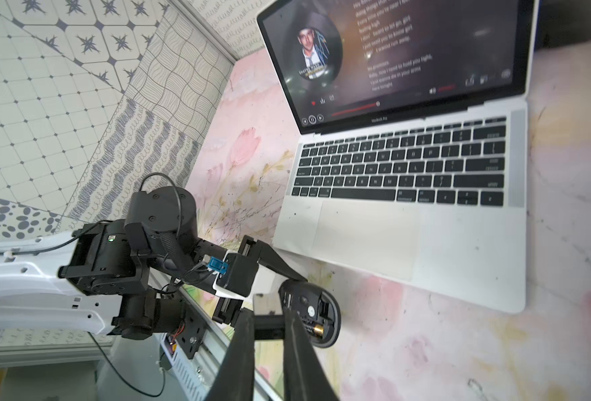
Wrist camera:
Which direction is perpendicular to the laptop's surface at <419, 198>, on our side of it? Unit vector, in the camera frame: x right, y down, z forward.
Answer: (-0.56, -0.34, -0.75)
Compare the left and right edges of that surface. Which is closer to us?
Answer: right
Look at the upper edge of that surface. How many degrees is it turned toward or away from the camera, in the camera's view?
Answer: away by 21 deg
